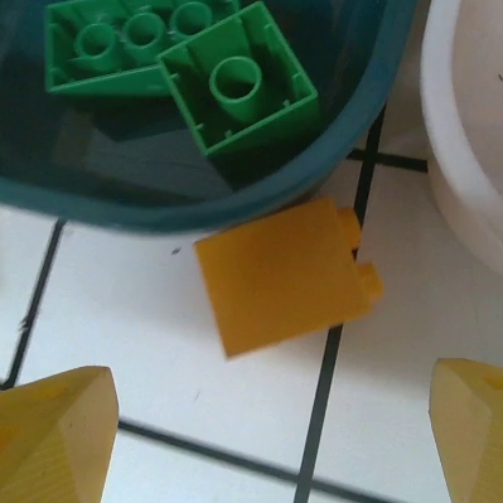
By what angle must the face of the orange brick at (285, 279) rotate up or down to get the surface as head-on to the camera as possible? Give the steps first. Normal (right, down, forward): (-0.19, -0.11, -0.98)
Result: turn it 3 degrees down
